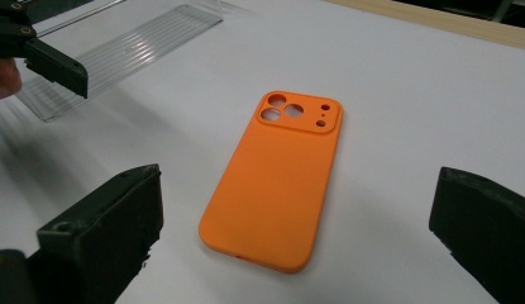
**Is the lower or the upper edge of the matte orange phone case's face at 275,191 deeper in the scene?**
Upper.

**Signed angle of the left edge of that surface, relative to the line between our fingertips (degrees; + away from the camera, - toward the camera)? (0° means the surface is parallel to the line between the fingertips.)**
6

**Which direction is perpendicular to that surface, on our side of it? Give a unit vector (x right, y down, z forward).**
(-0.12, -0.62, -0.78)

